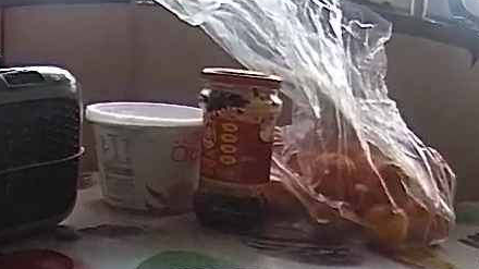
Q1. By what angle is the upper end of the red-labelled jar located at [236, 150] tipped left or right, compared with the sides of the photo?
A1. 7° right

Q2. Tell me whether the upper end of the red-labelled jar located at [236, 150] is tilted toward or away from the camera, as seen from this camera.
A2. toward the camera

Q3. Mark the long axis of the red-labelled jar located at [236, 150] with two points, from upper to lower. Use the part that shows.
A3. [246, 70] and [226, 230]

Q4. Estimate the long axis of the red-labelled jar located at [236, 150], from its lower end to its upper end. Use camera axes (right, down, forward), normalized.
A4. x=0.14, y=-0.98, z=-0.16

